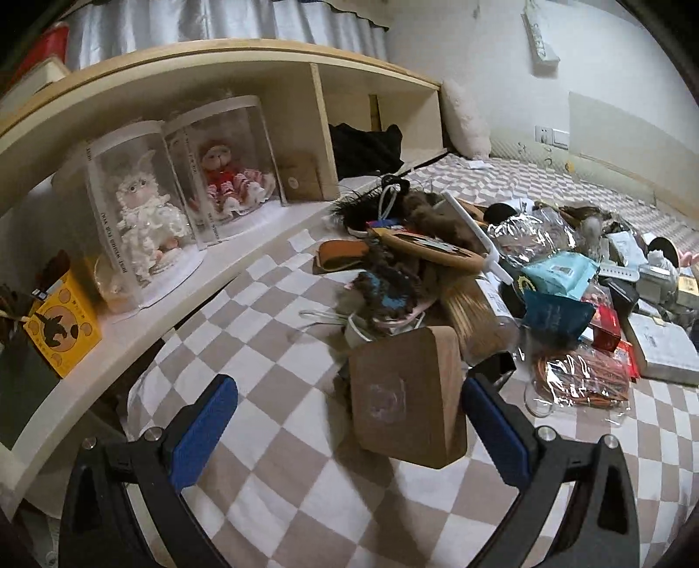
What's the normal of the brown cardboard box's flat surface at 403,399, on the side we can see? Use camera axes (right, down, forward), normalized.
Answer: [-0.84, -0.12, -0.52]
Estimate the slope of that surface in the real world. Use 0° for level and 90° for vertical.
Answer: 61°.
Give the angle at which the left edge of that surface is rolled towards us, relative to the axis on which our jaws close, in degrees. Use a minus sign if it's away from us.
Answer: -59
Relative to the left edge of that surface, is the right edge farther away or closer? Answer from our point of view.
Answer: Closer.
